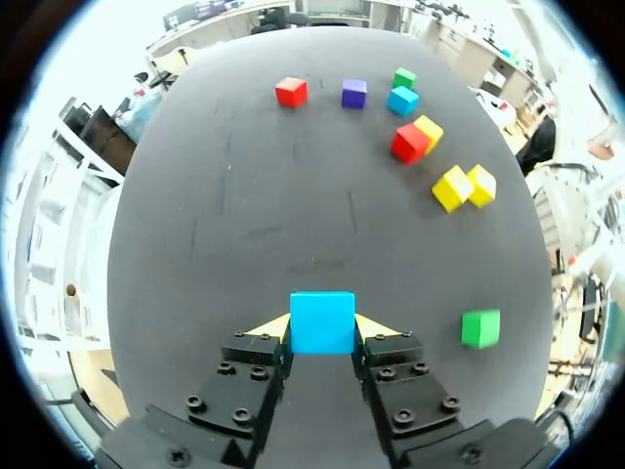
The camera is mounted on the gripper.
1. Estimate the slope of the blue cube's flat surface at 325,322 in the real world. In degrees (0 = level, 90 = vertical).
5 degrees.
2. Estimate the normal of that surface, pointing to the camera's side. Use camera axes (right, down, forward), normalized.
[-0.03, -0.21, -0.98]
